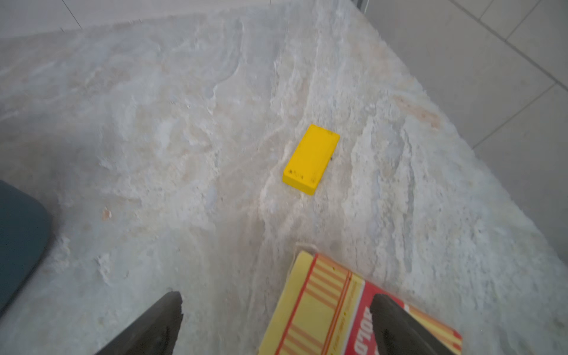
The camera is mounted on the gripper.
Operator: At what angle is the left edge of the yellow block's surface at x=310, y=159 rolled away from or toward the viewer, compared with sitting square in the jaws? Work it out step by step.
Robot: Normal (right, down, forward): (0.01, -0.52, -0.86)
Line between the fingertips: (1.00, 0.01, 0.04)
Result: Away by 1 degree.
